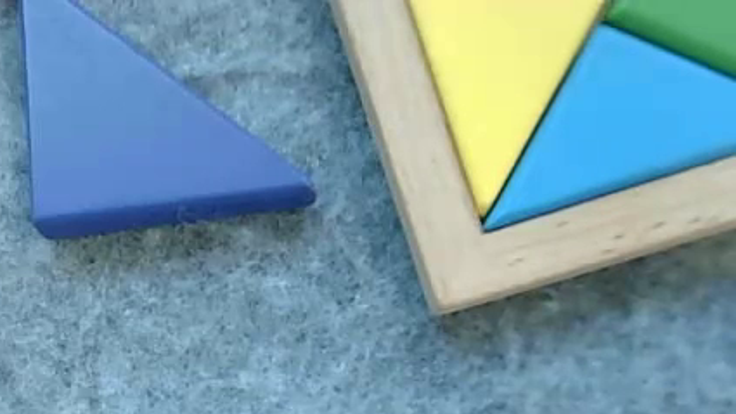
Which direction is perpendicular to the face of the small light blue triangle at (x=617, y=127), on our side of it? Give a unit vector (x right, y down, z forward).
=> [0.06, -0.29, -0.95]
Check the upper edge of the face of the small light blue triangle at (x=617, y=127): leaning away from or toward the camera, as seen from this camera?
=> Away from the camera.
